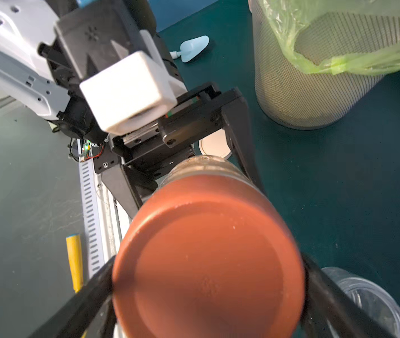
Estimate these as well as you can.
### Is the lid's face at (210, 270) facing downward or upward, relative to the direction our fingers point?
upward

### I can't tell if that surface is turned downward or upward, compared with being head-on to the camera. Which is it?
downward

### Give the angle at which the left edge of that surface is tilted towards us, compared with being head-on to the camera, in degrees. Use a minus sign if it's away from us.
3

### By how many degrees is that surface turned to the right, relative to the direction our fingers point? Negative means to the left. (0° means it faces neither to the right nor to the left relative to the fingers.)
1

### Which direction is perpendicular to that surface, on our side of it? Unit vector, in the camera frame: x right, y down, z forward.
(-0.01, 0.20, -0.98)

